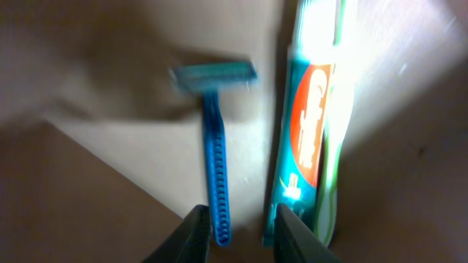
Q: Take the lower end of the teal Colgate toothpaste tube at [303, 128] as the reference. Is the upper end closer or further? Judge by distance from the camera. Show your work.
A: Ends: upper [318, 0]; lower [287, 250]
Axis, lower to upper (right, down, forward): (0.01, -0.93, -0.36)
Result: closer
